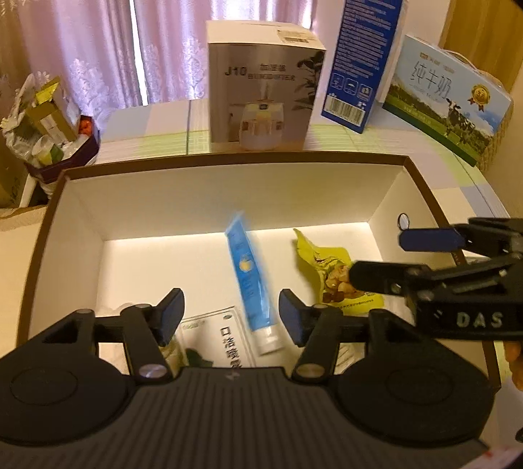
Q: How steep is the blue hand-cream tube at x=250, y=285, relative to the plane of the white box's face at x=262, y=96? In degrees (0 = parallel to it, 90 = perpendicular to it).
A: 81°
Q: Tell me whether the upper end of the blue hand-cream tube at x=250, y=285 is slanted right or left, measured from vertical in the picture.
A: left
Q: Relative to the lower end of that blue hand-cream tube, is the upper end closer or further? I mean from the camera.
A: further
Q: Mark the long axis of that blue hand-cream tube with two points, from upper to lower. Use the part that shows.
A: x=230, y=217 and x=270, y=352
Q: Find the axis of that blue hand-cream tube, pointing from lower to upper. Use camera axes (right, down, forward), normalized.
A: x=-0.30, y=-0.84, z=0.45
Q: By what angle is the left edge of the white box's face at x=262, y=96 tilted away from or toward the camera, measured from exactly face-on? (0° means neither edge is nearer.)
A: toward by 12°
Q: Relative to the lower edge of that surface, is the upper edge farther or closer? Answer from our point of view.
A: closer
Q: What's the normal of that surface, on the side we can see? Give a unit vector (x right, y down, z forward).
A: x=0.16, y=0.83, z=-0.53
